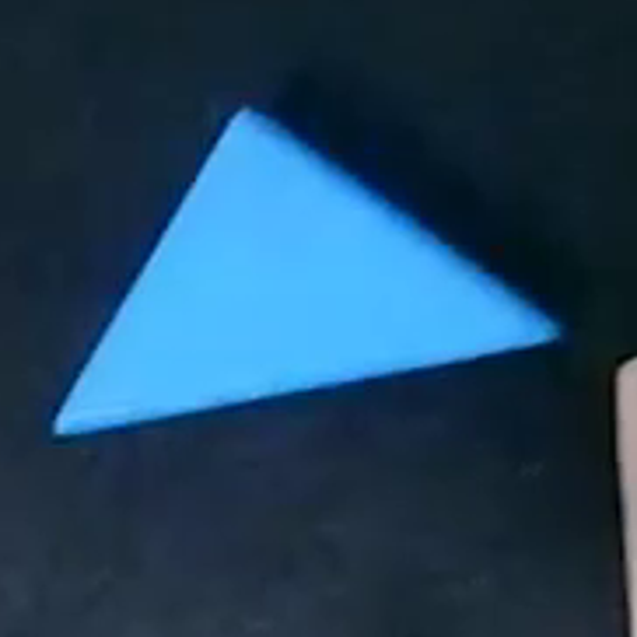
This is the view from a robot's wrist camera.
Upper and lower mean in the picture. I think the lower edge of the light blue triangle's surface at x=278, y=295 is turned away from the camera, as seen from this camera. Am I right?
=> Yes
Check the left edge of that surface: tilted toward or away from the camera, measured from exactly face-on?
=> Away from the camera
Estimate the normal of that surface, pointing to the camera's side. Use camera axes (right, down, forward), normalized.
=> x=-0.21, y=0.18, z=-0.96
